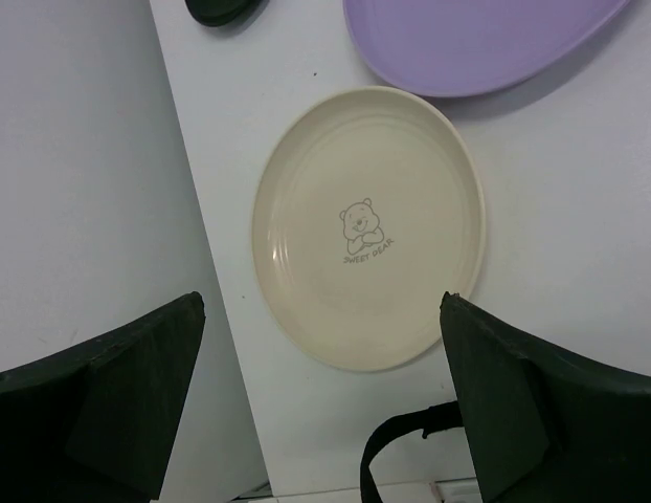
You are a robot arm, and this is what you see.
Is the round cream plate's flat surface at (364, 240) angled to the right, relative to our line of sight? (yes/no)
no
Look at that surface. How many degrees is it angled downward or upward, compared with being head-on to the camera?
up by 1 degree
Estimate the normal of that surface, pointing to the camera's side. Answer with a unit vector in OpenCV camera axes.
x=-0.62, y=0.00, z=-0.78
